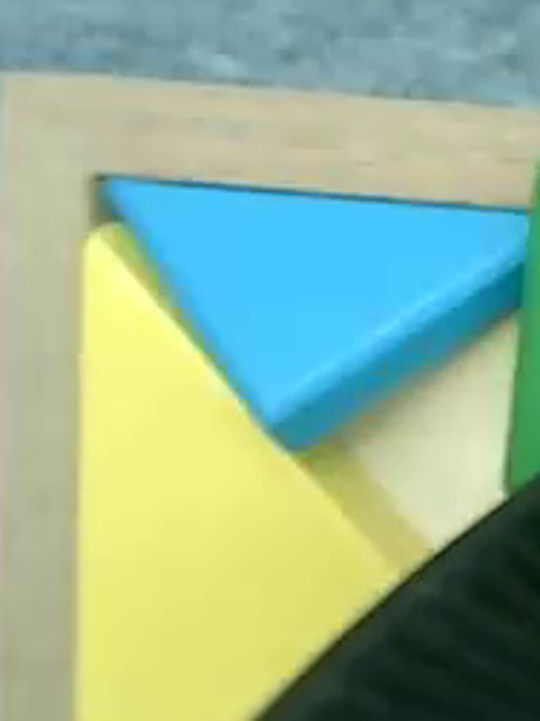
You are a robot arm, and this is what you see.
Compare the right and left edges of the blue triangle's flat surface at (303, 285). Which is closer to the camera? Right
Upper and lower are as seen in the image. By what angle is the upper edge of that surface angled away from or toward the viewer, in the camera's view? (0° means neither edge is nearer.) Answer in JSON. {"direction": "away", "degrees": 9}
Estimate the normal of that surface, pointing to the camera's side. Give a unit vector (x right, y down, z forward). x=-0.40, y=-0.09, z=-0.91
